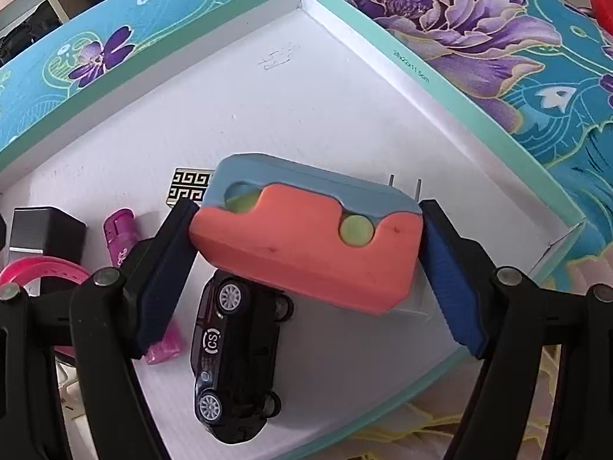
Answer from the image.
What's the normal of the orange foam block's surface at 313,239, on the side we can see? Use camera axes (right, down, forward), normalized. x=-0.01, y=-0.33, z=-0.95
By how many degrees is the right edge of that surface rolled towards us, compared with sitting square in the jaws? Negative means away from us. 1
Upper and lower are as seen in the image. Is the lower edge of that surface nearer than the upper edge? yes
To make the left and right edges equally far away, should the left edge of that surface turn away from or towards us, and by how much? 0°
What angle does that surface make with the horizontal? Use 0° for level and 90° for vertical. 9°
